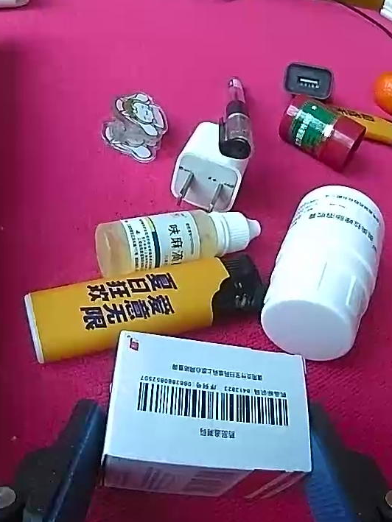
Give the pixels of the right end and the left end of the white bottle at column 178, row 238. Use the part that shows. column 260, row 228 and column 96, row 251
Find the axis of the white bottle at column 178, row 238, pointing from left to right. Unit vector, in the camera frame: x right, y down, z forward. (0.89, -0.15, 0.42)
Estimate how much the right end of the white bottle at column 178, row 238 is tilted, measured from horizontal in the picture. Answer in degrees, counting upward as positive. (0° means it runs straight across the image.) 8
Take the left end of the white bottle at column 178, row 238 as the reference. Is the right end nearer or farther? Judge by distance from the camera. farther
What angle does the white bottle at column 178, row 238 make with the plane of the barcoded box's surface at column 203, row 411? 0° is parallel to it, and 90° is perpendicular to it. 4 deg
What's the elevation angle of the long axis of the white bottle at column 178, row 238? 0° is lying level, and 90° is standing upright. 2 deg
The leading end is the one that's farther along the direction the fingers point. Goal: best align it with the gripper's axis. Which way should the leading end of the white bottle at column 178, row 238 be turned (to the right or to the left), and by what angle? turn it left by 64 deg
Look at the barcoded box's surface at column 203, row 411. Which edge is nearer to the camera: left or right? left
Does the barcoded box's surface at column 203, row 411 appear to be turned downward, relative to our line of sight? no
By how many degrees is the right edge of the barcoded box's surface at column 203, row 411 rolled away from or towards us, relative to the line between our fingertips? away by 11 deg
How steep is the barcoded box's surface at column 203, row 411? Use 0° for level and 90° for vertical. 6 deg
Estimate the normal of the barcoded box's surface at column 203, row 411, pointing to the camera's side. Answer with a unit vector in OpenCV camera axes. (0.21, -0.57, -0.79)
